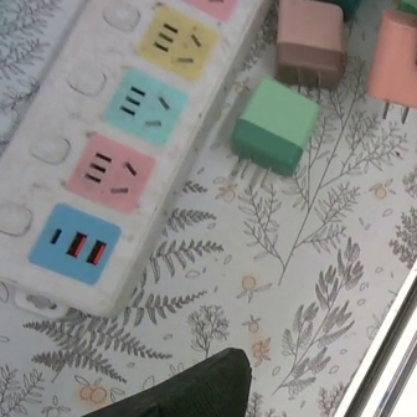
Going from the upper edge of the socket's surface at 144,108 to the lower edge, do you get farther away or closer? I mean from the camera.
closer
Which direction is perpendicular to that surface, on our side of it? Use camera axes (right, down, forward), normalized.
(-0.06, -0.22, -0.97)
